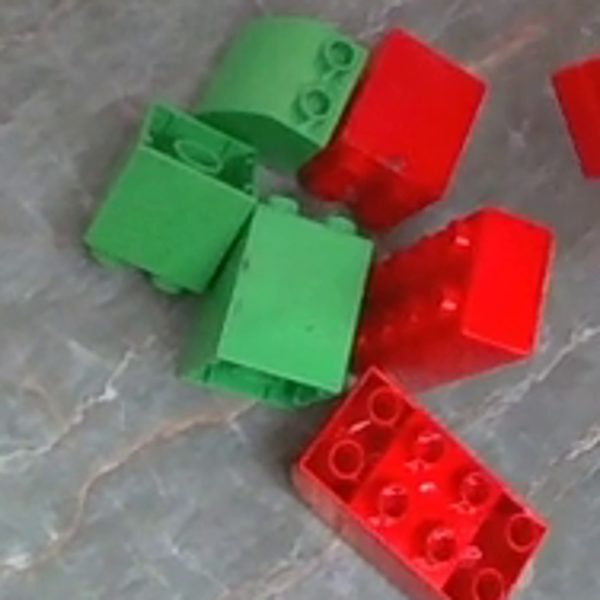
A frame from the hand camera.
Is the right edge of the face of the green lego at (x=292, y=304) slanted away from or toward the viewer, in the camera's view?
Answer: Away from the viewer.
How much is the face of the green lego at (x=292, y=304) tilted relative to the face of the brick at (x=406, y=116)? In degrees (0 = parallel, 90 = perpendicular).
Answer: 1°.
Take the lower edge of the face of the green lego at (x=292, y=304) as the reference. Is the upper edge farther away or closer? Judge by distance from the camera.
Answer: Farther away.
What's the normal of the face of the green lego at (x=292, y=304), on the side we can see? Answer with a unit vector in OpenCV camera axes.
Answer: [0.34, -0.18, -0.92]
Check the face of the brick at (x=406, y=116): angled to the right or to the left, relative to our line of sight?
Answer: To the right.
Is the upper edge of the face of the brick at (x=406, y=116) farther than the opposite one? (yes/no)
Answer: Yes.
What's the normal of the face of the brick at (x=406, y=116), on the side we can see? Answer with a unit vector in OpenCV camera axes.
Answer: [0.36, -0.20, -0.91]
